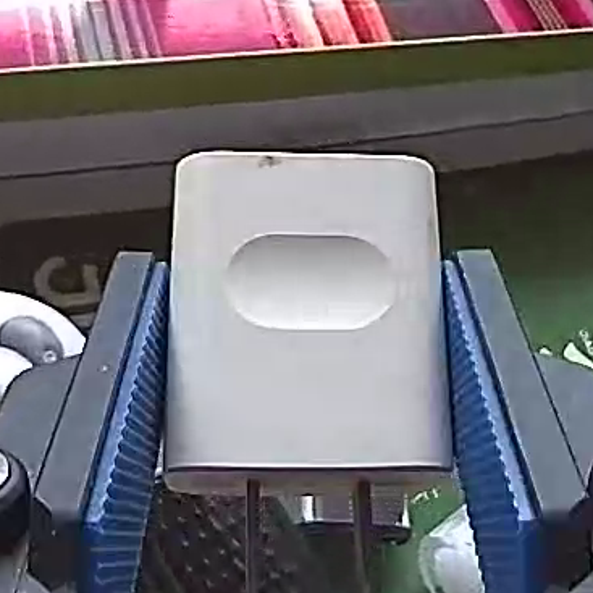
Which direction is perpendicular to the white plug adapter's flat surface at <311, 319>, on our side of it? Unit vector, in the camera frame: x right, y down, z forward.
(0.09, -0.28, -0.96)
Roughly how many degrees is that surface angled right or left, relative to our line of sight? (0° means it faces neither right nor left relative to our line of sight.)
Right by 6°.
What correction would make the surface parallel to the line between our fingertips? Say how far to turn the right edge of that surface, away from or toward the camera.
Turn it toward the camera by 4°.
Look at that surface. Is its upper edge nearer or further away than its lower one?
Further away.
